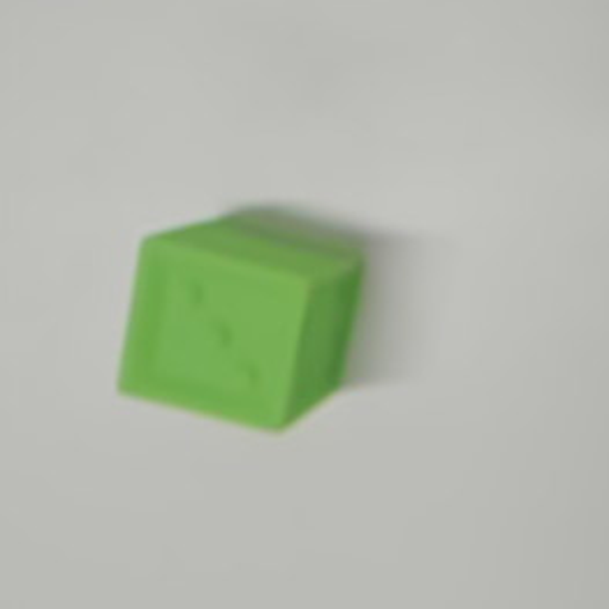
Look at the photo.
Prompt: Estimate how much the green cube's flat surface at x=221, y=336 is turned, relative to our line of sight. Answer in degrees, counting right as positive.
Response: -24

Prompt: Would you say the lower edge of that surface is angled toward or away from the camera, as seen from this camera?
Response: Away.

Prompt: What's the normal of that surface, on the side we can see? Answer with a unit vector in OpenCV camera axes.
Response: (-0.35, 0.14, -0.93)

